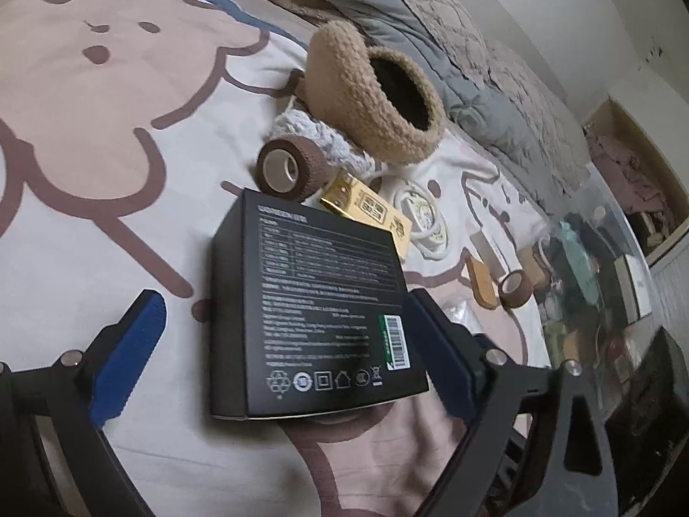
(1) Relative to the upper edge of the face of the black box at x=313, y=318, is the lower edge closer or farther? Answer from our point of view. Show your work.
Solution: Normal (right, down, forward): (0.58, -0.45, -0.68)
Result: closer
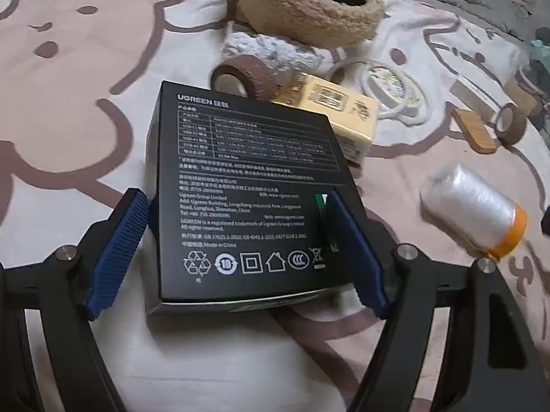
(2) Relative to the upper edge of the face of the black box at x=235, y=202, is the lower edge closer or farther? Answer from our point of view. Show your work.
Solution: Normal (right, down, forward): (0.44, -0.44, -0.78)
Result: closer
